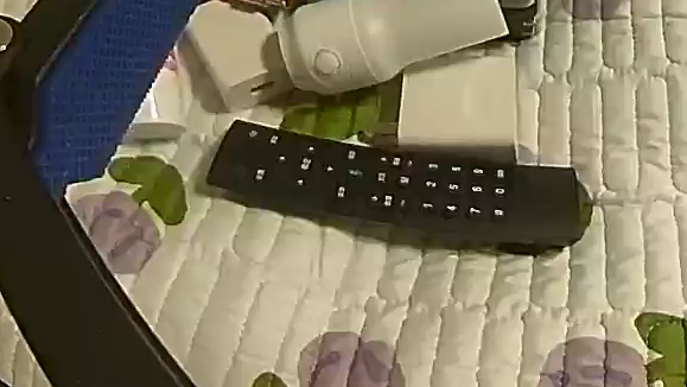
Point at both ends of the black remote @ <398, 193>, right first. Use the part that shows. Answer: <590, 213> and <211, 149>
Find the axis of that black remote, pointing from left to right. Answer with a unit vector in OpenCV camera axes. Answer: [0.97, 0.18, -0.16]
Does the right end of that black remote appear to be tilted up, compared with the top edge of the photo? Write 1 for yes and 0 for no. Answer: 0
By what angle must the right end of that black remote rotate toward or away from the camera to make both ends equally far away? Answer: turn it away from the camera by 6°
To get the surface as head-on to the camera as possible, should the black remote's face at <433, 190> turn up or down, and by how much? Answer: turn it down by 28°
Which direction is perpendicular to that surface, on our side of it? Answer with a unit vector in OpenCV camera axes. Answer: [-0.05, -0.46, -0.89]
